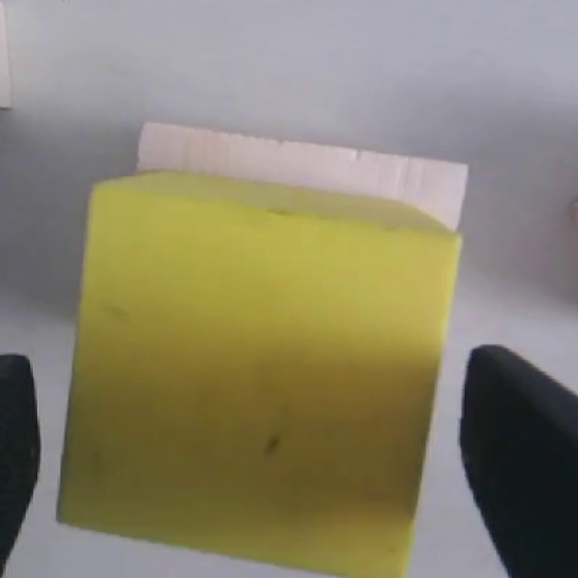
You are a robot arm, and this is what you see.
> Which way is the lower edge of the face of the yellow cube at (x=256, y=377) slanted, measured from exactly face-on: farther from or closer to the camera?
Farther from the camera
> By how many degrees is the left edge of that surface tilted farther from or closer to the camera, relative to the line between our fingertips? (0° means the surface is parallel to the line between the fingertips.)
Farther from the camera by 6 deg
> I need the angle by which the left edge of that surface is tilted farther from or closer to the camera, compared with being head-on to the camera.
Farther from the camera by 5 deg
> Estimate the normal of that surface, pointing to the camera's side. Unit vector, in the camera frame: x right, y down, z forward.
x=-0.03, y=0.20, z=-0.98
